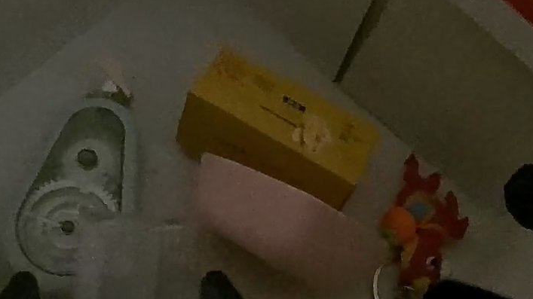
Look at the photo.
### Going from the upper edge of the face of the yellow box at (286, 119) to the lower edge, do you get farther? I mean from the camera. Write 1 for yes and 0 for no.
0

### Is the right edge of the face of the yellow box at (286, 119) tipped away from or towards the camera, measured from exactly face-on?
Away from the camera.

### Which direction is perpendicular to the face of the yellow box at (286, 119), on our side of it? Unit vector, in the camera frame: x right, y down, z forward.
(0.24, -0.51, -0.83)

